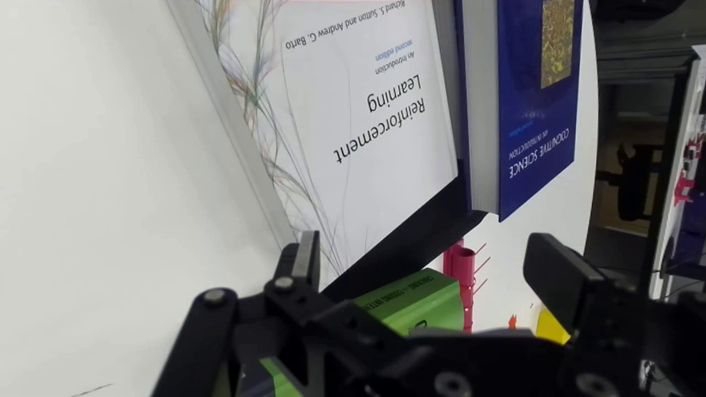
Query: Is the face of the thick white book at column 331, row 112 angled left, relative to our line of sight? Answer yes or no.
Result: no
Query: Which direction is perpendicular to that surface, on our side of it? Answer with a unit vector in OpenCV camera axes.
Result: (0.67, 0.18, -0.72)
